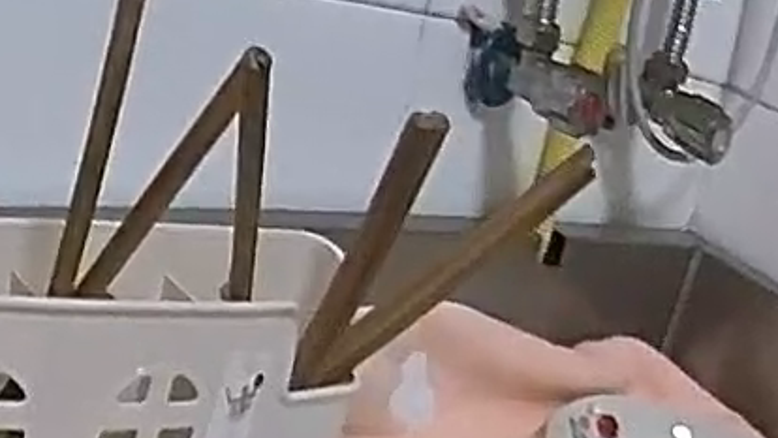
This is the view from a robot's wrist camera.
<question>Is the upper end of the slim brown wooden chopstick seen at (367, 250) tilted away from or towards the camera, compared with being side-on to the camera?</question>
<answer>Towards.</answer>
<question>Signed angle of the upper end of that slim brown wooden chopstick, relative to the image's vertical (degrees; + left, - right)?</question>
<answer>-27</answer>
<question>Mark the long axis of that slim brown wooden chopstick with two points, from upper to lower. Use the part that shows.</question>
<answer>(436, 110) and (293, 386)</answer>
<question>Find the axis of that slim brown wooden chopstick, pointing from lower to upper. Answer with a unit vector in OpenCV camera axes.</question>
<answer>(0.37, -0.66, -0.65)</answer>
